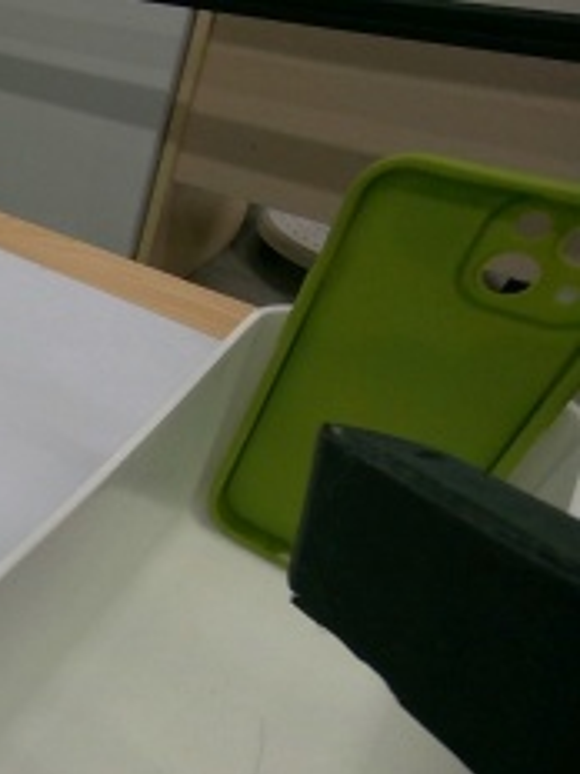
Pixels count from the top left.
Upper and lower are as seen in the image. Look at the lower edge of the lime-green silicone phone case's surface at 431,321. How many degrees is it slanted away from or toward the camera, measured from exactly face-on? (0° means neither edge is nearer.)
16 deg away.
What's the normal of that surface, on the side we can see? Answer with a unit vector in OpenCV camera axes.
x=-0.19, y=0.34, z=-0.92
